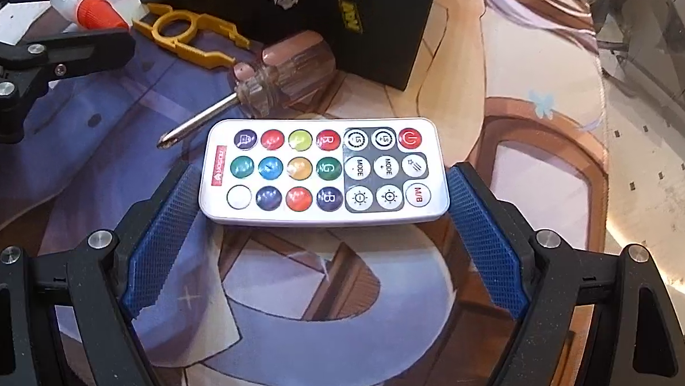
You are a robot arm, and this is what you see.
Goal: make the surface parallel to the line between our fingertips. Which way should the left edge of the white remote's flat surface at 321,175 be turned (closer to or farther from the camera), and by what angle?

0°

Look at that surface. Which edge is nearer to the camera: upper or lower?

The lower edge

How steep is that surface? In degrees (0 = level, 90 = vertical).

2°

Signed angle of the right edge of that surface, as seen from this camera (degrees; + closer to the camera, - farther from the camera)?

0

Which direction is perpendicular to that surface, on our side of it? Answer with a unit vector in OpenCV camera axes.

[0.05, -0.35, -0.93]

